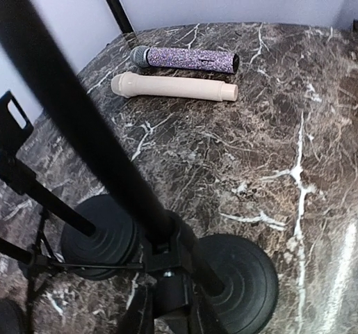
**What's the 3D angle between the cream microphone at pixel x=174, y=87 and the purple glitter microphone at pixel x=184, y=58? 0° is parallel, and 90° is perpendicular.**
7°.

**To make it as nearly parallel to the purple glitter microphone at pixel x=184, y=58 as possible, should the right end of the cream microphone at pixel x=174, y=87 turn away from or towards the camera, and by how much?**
Turn it towards the camera by 6°.

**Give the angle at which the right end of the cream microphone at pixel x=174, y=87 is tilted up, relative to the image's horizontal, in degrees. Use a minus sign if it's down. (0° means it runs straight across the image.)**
-4

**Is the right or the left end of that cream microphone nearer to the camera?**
Right.

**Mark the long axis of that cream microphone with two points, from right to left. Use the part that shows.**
x=237, y=93 and x=111, y=84

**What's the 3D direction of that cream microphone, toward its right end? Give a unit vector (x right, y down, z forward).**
x=0.89, y=0.22, z=-0.41

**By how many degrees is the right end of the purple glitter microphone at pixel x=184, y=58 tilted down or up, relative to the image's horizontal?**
Down by 4°.

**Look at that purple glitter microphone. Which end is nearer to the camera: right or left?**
Right.

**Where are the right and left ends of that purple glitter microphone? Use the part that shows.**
x=238, y=64 and x=130, y=56

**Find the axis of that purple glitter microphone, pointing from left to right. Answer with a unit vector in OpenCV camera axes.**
x=0.83, y=0.30, z=-0.47

